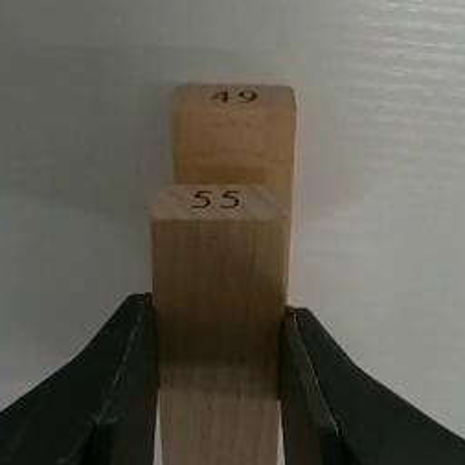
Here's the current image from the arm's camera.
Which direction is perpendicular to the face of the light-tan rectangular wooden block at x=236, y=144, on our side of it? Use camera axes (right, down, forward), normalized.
(-0.02, 0.56, -0.83)
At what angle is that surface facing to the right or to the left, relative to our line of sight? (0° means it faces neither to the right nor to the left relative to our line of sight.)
1° to the left
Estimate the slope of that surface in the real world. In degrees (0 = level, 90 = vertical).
5°
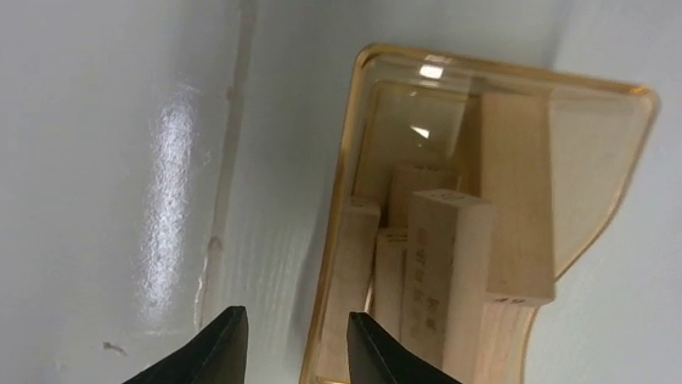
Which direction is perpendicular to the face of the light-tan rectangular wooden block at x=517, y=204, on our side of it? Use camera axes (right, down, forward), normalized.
(0.17, -0.34, -0.92)
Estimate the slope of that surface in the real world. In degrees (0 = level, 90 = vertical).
34°
